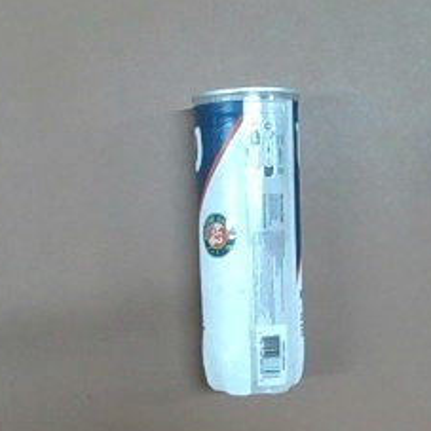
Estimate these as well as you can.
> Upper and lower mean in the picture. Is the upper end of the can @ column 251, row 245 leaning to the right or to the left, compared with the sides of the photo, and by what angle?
To the left by 1 degree.
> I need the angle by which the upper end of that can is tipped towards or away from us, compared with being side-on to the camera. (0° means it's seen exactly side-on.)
Towards us by 4 degrees.
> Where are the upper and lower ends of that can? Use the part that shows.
column 247, row 88 and column 255, row 393
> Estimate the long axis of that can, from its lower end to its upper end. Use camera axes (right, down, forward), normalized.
x=-0.03, y=-1.00, z=-0.03
